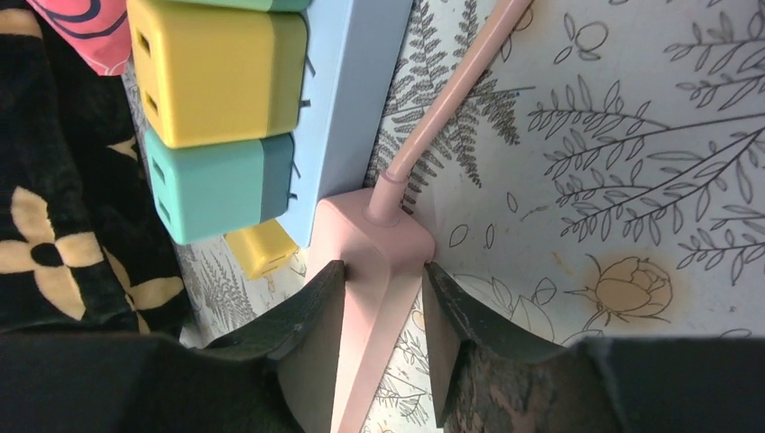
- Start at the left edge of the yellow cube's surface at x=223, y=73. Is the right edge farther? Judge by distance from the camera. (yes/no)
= yes
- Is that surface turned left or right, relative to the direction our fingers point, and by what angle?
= right by 38°
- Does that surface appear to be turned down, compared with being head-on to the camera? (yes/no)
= yes
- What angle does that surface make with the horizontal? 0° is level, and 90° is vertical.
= 87°
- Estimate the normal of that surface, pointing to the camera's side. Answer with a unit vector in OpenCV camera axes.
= [0.61, 0.59, -0.53]
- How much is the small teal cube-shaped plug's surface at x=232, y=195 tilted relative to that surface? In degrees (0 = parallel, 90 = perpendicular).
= 1°
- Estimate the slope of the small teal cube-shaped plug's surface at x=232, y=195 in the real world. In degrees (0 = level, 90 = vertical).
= 88°
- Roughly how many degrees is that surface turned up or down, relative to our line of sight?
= down by 36°
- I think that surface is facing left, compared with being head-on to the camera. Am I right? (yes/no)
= no
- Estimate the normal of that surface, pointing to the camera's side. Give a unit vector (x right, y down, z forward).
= [0.63, 0.57, -0.52]
